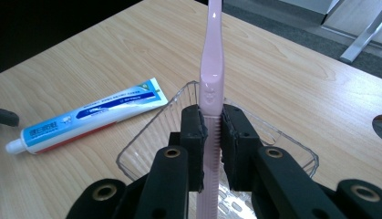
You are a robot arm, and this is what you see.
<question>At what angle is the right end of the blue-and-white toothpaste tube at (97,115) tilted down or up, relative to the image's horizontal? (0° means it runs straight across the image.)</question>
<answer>Up by 22 deg</answer>
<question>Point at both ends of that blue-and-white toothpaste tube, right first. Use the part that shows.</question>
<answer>(162,89) and (7,151)</answer>
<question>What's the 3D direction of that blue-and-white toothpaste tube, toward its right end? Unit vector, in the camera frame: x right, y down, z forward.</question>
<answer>[0.87, -0.39, 0.30]</answer>
